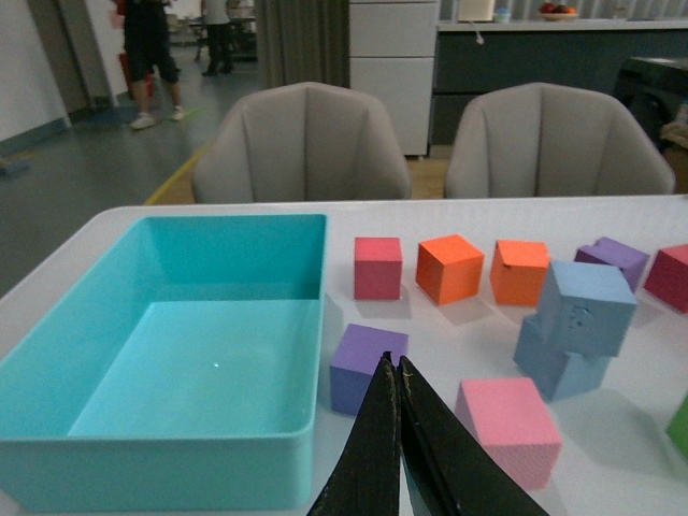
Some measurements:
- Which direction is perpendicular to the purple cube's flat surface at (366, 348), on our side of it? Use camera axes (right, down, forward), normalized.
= x=0.00, y=-0.86, z=-0.51
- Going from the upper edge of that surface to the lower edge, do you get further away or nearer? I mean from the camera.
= nearer
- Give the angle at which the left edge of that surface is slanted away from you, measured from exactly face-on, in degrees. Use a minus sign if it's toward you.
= -3
